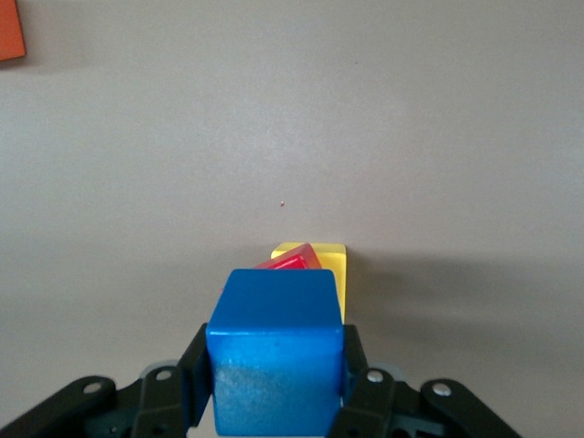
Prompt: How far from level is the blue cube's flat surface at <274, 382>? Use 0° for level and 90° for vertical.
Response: 12 degrees

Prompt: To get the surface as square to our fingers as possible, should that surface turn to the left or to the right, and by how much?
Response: turn it left by 2 degrees

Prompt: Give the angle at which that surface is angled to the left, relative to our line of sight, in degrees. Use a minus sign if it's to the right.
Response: 2

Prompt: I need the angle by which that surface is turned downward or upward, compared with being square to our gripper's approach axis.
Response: down by 5 degrees

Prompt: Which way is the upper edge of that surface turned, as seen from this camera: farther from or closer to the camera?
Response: closer

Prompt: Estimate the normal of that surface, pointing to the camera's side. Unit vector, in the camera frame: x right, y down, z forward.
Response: [0.01, 0.22, -0.97]

